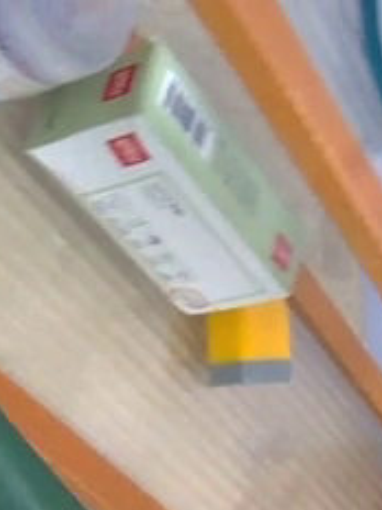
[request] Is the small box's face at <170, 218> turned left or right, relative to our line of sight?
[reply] left
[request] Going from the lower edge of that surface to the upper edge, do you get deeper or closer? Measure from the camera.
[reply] closer
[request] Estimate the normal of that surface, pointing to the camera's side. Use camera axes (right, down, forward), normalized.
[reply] x=-0.18, y=0.81, z=-0.56
